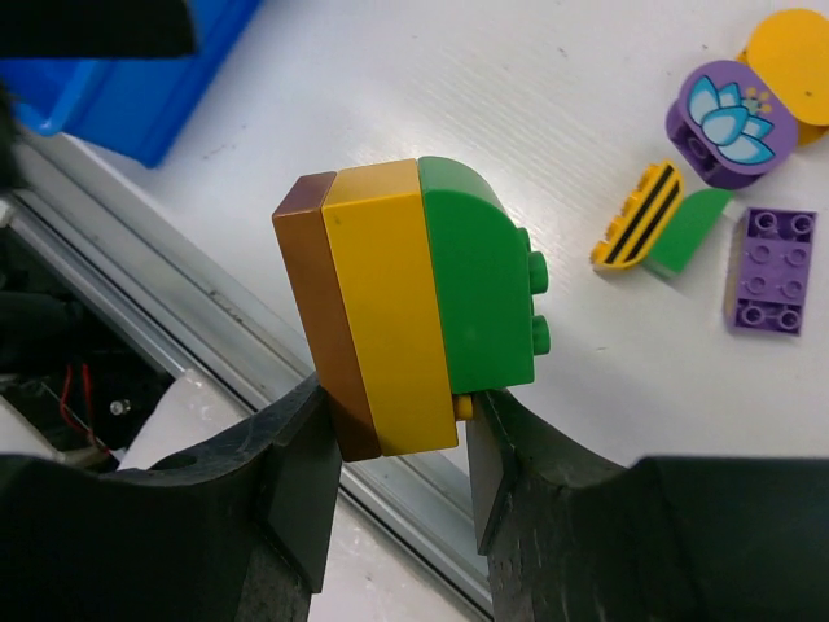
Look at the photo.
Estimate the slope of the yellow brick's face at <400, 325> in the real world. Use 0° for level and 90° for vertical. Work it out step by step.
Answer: Normal (right, down, forward): x=0.00, y=0.47, z=-0.88
Up: x=-0.28, y=-0.02, z=-0.96
Result: 33°
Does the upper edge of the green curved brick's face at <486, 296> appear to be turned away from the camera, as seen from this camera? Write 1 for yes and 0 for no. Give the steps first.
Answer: Normal (right, down, forward): x=0.05, y=0.47, z=-0.88
Result: 0
